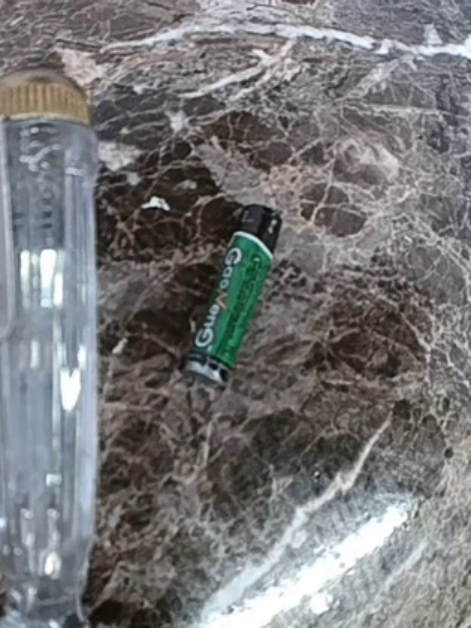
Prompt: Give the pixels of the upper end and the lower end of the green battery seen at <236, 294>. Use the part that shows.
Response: <266, 207> and <203, 379>

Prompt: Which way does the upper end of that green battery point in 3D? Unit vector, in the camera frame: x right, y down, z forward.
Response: [0.35, -0.88, 0.32]

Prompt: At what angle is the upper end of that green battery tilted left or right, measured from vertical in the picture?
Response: 20° right

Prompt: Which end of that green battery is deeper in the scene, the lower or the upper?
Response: upper

